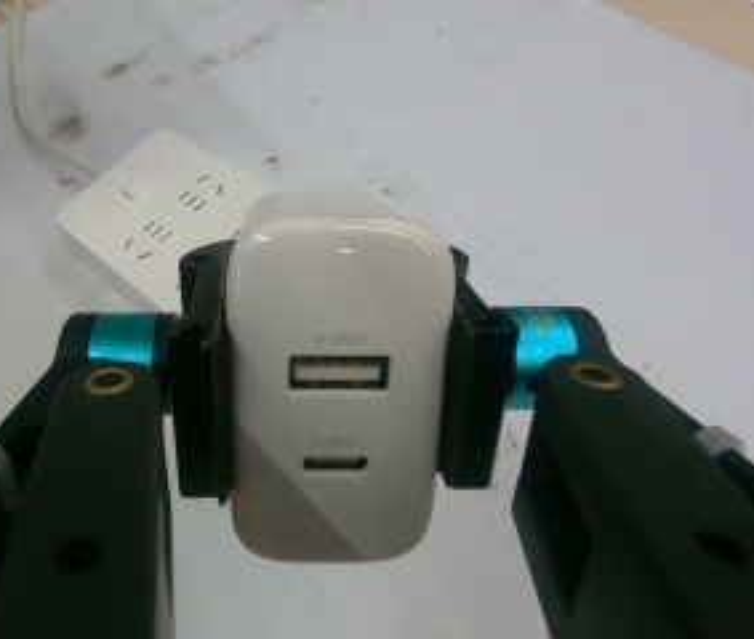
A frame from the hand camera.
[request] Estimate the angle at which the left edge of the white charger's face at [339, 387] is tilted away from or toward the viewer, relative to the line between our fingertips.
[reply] away from the viewer by 2 degrees
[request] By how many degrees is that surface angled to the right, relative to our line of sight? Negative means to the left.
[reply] 5
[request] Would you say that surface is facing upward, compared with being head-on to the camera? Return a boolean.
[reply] false
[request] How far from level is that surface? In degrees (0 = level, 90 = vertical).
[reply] 48 degrees
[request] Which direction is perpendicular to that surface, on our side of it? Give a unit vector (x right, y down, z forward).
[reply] (0.15, 0.28, -0.95)
